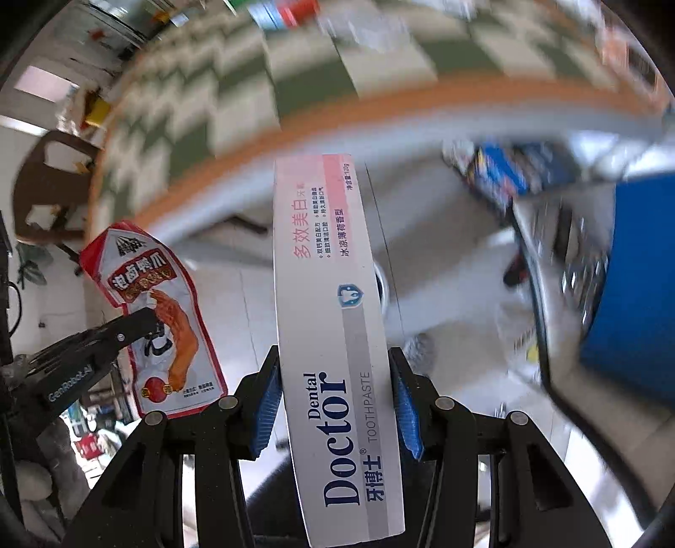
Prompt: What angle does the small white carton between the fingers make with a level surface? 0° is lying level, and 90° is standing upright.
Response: 11 degrees

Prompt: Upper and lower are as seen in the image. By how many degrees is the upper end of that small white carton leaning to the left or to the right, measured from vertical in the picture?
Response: 8 degrees left

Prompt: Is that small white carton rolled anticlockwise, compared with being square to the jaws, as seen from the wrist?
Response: yes

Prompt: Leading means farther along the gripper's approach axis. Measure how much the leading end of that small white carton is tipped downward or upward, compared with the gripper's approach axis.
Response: 59 degrees up

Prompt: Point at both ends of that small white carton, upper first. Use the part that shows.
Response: (310, 153) and (363, 543)

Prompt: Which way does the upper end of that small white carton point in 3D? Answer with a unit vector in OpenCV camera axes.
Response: [-0.13, -0.94, 0.32]

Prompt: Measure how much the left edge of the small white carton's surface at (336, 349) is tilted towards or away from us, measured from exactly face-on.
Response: 2 degrees towards

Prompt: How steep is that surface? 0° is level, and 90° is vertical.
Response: 22 degrees

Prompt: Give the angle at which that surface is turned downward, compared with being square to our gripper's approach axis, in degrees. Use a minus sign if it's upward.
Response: -31

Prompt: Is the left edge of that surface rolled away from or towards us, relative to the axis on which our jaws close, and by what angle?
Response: 1 degree towards

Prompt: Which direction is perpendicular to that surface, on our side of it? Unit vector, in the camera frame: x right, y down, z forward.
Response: [0.03, -0.33, -0.94]

